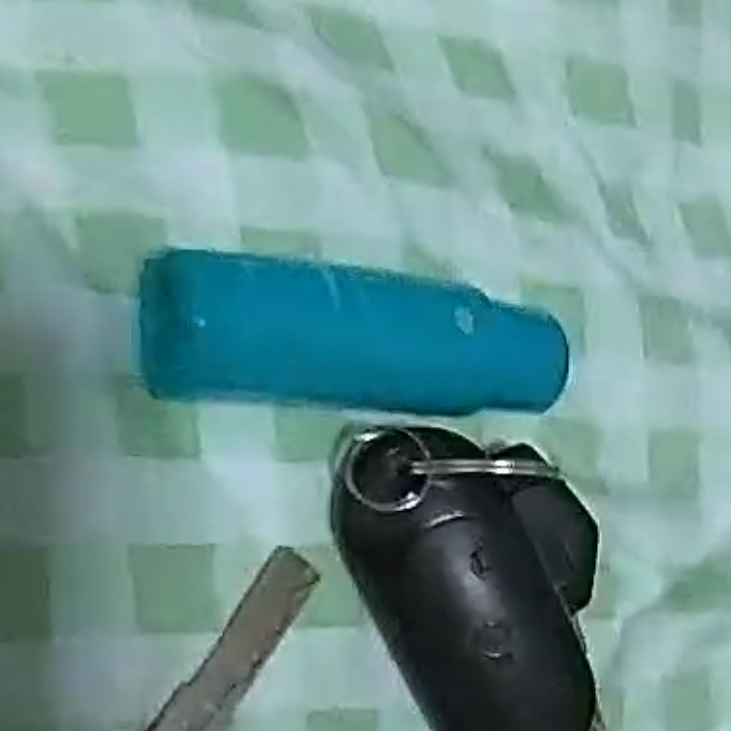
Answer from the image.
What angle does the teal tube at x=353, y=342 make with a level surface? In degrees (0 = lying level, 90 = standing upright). 3°
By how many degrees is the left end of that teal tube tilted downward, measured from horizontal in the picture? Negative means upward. -8
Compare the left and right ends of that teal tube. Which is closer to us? left
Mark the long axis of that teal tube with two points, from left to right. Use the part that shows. x=134, y=317 and x=569, y=378
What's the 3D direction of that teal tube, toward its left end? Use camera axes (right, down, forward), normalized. (-0.89, -0.11, -0.44)
